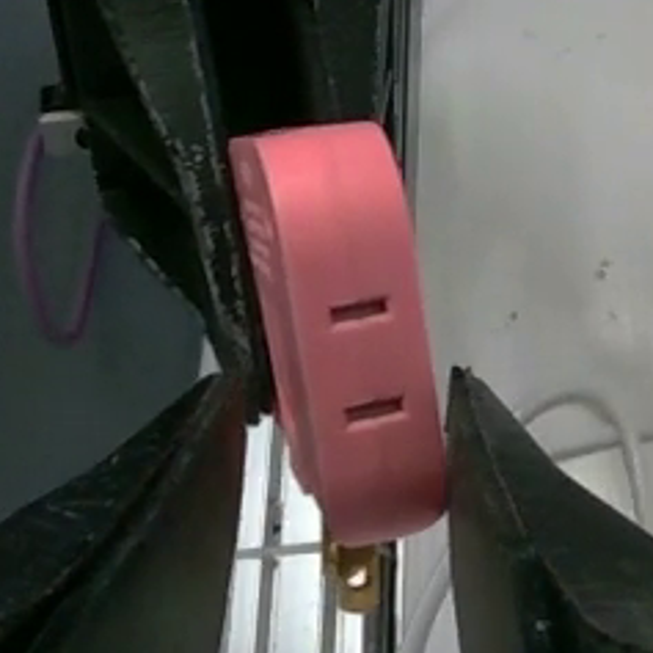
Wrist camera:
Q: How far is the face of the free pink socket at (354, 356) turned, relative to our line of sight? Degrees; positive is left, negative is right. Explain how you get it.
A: Normal (right, down, forward): [0.14, 0.21, -0.97]
Result: -10
